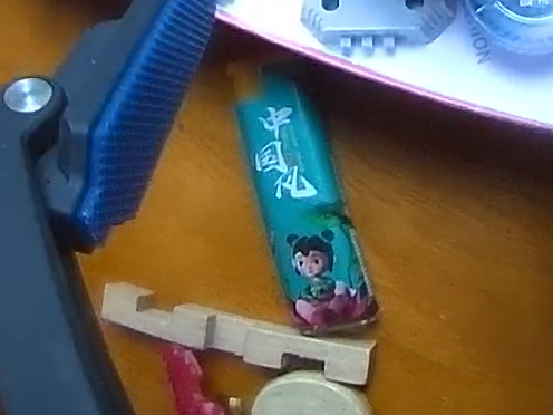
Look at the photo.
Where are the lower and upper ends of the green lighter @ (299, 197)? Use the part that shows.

(344, 331) and (261, 60)

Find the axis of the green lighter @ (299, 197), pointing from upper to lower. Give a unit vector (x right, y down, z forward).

x=0.25, y=0.97, z=-0.04

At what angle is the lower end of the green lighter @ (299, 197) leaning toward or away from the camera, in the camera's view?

3 degrees toward

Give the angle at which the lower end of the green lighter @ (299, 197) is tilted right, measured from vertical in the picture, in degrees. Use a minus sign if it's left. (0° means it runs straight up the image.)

17

